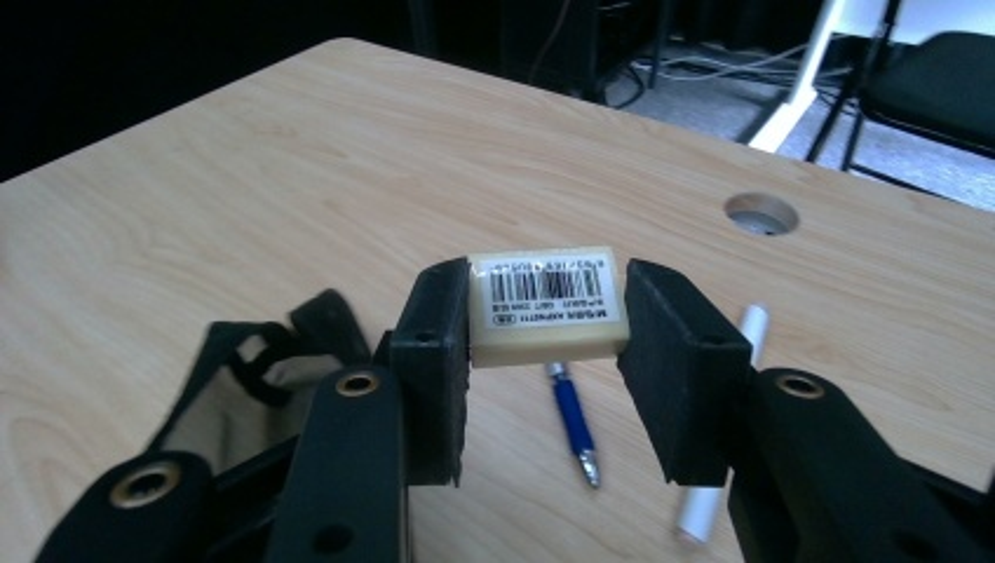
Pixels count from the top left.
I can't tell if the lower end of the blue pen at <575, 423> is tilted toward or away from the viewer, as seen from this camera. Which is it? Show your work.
Ends: lower <596, 487>; upper <555, 362>
Axis, upper to lower (right, down, forward): (0.19, 0.71, -0.67)
Result: Toward the viewer.
